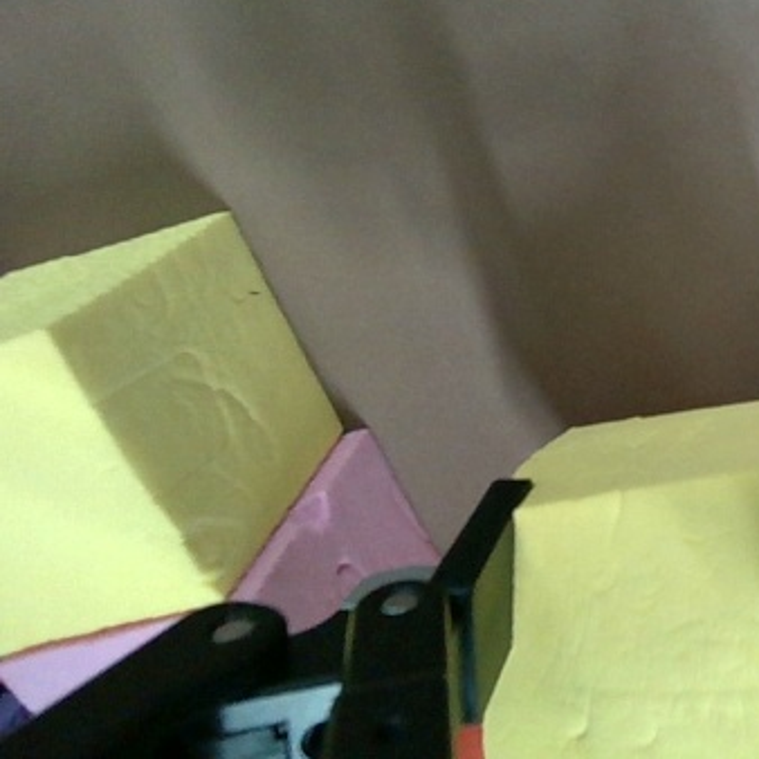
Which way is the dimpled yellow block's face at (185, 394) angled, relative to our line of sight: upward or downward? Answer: up
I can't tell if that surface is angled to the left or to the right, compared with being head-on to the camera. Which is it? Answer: right
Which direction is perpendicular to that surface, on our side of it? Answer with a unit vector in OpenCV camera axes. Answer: x=0.83, y=-0.22, z=-0.50
